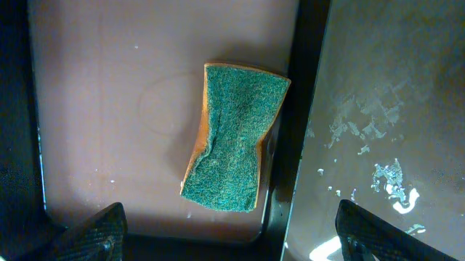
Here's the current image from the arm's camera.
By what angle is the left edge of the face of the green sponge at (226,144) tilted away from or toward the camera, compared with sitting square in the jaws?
2° away from the camera.
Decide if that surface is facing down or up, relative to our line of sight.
Down.
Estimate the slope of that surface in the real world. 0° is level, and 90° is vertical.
2°.
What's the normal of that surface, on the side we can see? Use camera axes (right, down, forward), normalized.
(-0.04, 0.21, -0.98)
